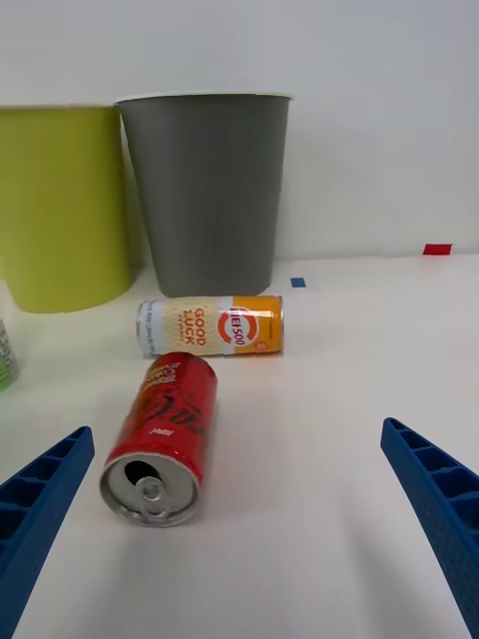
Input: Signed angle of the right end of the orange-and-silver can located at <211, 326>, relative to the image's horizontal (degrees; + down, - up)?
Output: 1
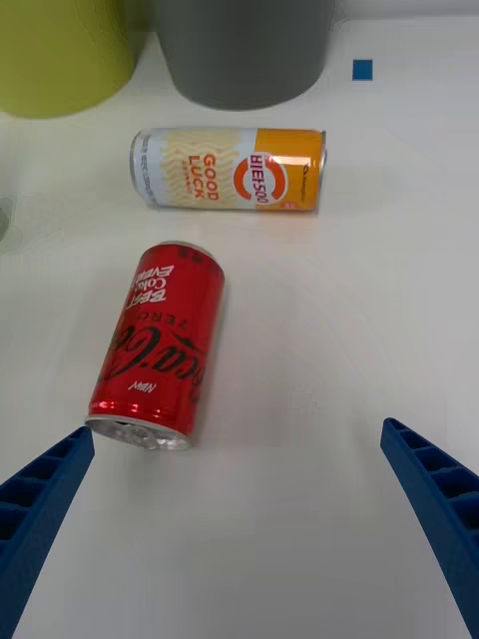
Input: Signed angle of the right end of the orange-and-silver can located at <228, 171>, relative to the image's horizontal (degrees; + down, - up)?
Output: 2
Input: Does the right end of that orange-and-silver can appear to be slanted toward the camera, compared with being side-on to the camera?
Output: yes
